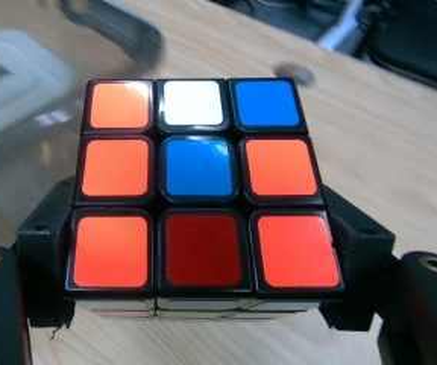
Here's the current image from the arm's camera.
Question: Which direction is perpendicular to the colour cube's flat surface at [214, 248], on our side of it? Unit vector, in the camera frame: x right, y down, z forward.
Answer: [0.14, -0.43, -0.89]

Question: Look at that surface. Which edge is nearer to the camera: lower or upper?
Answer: lower

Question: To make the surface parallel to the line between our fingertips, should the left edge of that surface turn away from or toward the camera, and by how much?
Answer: turn it toward the camera by 2 deg

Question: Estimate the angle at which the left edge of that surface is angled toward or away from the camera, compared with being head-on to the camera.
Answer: toward by 8 deg

